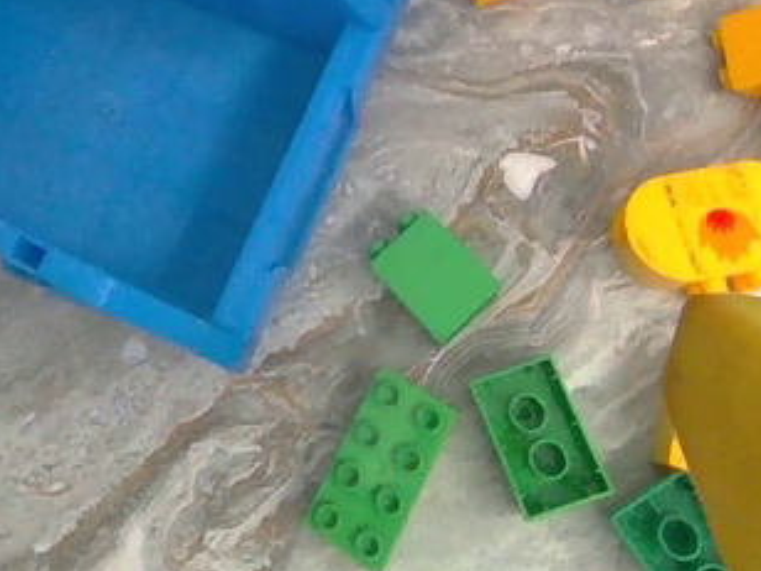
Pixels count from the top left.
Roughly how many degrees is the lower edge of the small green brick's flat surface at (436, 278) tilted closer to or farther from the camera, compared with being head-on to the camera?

6 degrees closer to the camera.

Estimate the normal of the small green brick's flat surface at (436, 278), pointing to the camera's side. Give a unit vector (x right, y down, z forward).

[-0.07, -0.09, -0.99]

